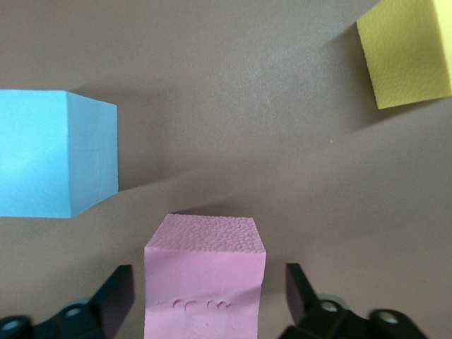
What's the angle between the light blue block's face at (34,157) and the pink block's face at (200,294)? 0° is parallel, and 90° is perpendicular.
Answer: 3 degrees
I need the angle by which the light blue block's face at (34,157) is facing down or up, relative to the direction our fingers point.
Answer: down by 2 degrees
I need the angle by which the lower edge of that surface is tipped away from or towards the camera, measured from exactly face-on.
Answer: away from the camera by 7 degrees
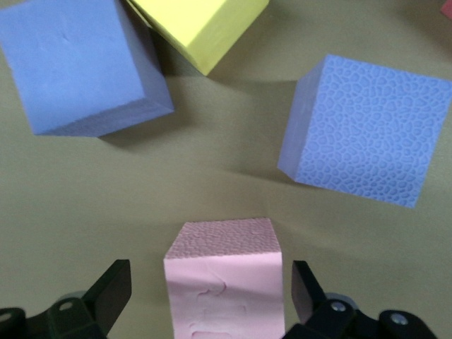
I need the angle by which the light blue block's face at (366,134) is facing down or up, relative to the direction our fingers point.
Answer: down by 1 degree
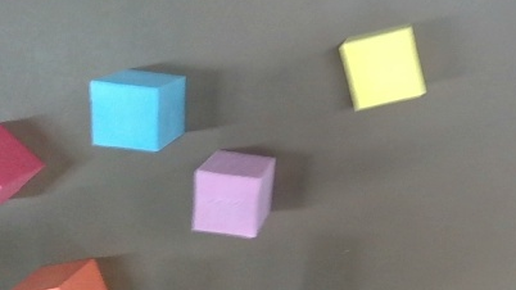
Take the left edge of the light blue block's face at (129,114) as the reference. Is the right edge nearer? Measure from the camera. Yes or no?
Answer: yes
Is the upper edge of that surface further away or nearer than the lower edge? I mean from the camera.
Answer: nearer
